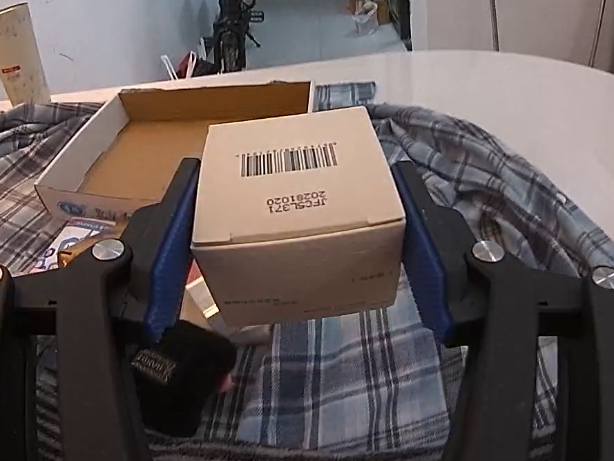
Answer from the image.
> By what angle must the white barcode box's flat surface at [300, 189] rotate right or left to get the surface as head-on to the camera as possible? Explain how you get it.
Normal (right, down, forward): [-0.05, -0.56, -0.82]
Result: turn it right by 5 deg
